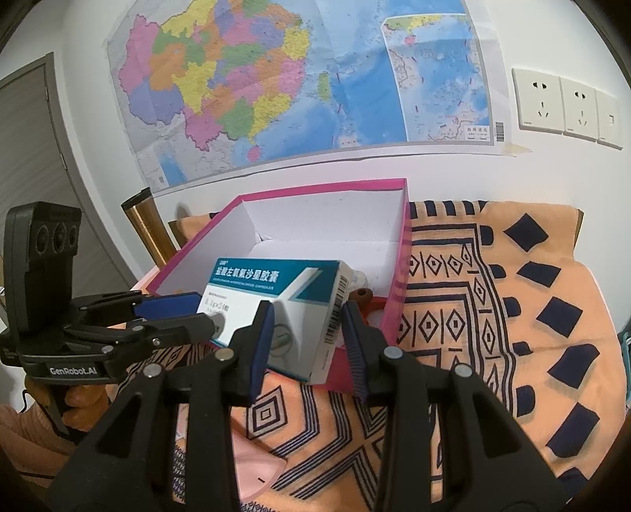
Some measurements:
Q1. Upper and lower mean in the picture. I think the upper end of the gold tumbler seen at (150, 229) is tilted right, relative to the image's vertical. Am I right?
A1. no

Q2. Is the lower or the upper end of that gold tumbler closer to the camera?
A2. upper

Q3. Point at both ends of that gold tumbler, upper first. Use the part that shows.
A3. (134, 194) and (169, 263)

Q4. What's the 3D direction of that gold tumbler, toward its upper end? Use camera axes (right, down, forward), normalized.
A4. [-0.16, -0.79, -0.60]

